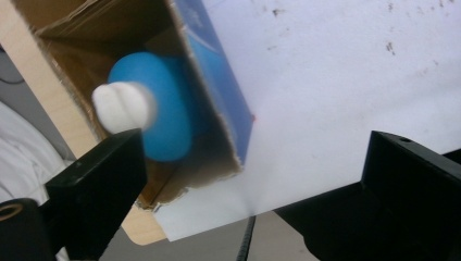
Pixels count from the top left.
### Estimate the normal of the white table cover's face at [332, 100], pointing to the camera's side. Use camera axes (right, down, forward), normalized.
[-0.11, 0.29, -0.95]

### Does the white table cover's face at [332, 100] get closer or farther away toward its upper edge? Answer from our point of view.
closer

